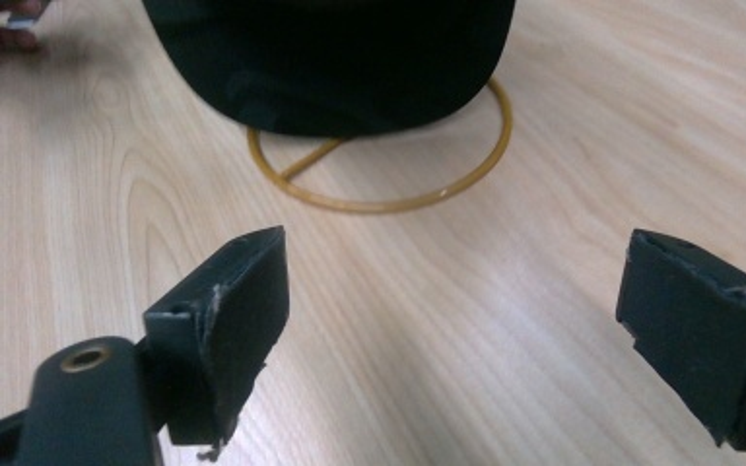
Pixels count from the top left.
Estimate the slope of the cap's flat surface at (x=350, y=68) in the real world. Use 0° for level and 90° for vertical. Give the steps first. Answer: Normal (right, down, forward): (0.13, 0.66, -0.74)
Up: (-0.10, -0.60, -0.79)
Result: 80 deg
